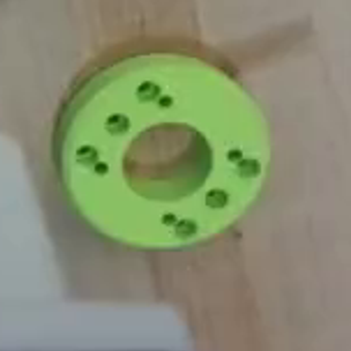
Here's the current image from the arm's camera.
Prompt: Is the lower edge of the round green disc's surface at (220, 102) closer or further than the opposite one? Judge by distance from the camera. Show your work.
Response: Normal (right, down, forward): x=0.31, y=0.43, z=-0.85
Result: further

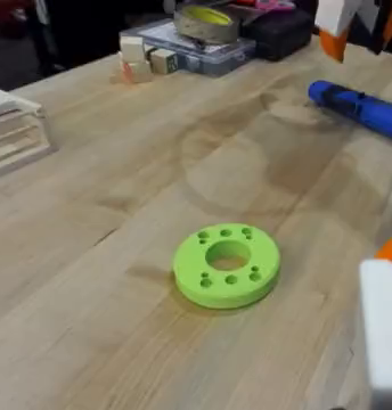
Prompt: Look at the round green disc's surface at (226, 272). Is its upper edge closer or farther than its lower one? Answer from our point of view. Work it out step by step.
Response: Normal (right, down, forward): x=-0.08, y=-0.78, z=-0.62
Result: farther

